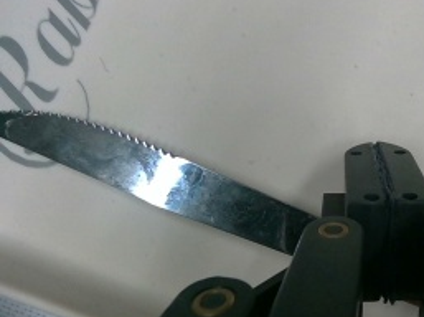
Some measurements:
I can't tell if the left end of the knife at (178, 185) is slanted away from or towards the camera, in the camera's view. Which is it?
away from the camera

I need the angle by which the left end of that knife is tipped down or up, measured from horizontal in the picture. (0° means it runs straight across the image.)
up by 22°

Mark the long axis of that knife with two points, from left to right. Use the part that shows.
(0, 112) and (306, 238)

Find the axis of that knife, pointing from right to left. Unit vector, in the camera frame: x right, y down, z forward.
(-0.88, -0.38, 0.29)

